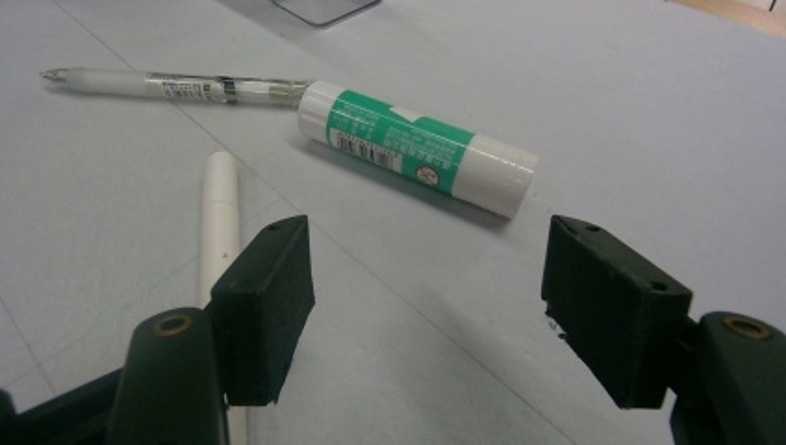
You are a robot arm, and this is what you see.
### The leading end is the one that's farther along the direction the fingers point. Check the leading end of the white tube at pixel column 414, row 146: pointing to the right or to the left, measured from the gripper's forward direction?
to the left

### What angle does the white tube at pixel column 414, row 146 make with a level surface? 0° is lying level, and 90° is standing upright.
1°

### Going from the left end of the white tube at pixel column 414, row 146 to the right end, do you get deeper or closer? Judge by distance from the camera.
closer

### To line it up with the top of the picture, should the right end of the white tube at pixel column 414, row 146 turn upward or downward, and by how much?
turn it 21° upward

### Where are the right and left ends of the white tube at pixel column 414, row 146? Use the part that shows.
column 526, row 190 and column 301, row 102

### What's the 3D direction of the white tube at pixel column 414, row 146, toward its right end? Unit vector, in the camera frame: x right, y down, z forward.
[0.89, 0.39, -0.22]

